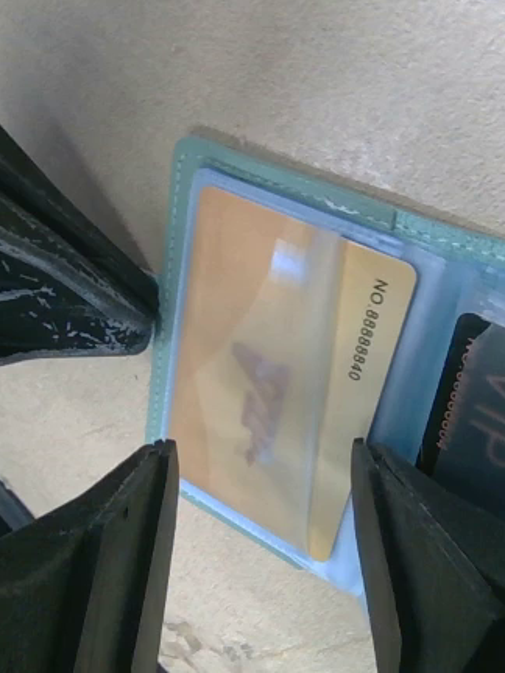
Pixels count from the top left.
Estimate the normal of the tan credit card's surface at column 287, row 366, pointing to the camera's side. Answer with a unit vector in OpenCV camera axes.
(-0.58, 0.32, -0.75)
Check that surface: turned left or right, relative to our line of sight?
left
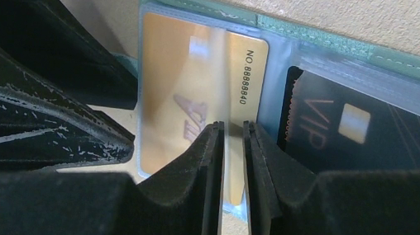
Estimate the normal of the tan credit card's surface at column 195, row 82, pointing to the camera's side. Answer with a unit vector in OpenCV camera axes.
(-0.46, 0.45, -0.77)
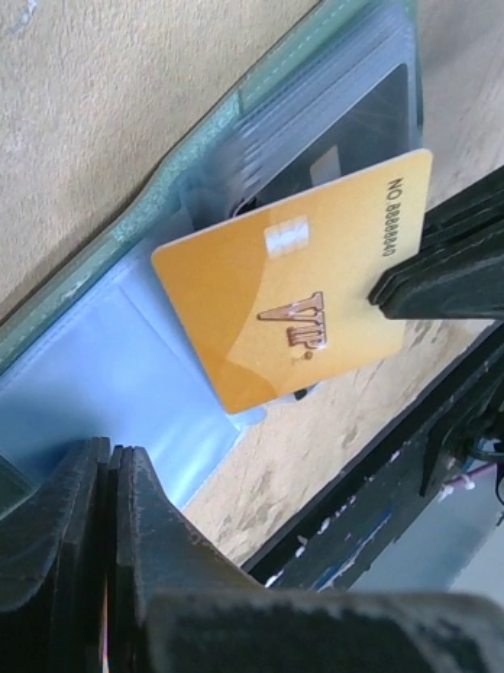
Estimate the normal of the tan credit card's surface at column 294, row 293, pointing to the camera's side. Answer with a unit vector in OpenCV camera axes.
(0.29, 0.72, -0.63)
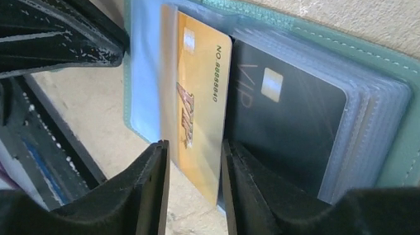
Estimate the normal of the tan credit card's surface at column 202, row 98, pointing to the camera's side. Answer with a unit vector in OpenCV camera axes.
(-0.77, 0.30, -0.57)
